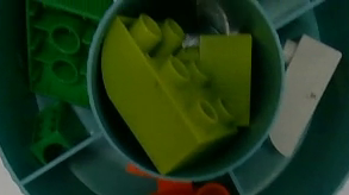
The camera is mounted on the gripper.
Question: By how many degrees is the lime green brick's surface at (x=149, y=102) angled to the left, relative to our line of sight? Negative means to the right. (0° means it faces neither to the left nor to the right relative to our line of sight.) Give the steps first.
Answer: Normal (right, down, forward): x=-0.38, y=0.03, z=-0.92
Result: 25

